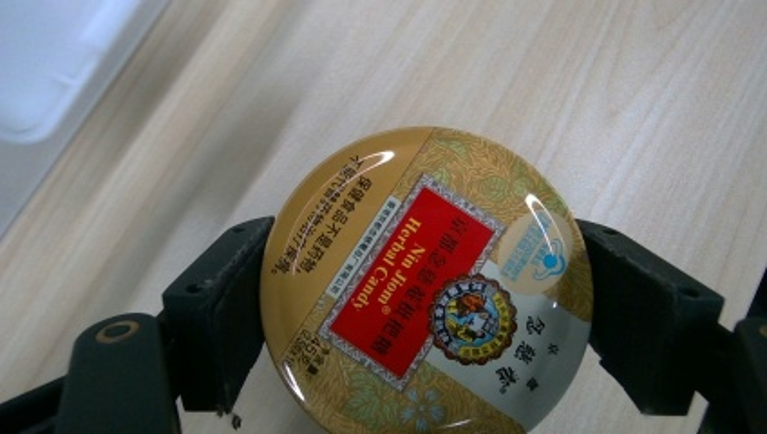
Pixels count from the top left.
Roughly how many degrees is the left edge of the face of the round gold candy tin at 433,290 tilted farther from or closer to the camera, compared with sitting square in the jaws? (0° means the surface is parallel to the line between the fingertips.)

closer by 1 deg

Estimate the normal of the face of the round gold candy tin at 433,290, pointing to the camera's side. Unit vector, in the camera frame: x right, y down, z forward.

x=0.01, y=-0.10, z=-0.99

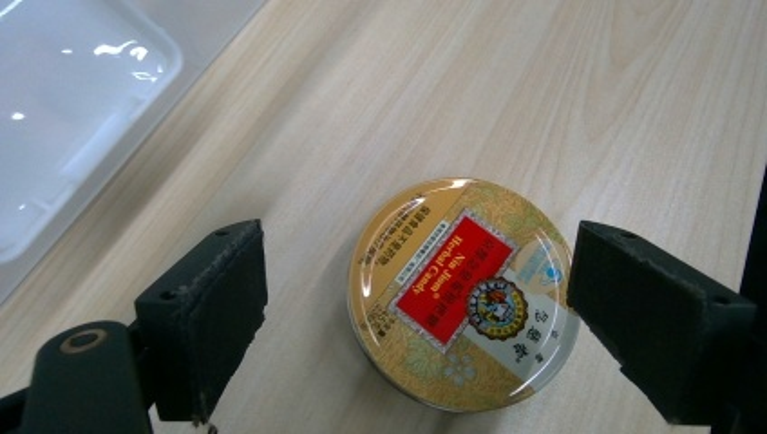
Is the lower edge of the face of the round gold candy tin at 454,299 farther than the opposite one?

nope

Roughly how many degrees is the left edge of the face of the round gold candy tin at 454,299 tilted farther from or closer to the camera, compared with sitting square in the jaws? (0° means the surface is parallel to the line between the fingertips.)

0 deg

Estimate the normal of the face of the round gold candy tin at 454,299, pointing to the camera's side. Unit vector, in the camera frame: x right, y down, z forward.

x=0.01, y=-0.35, z=-0.94

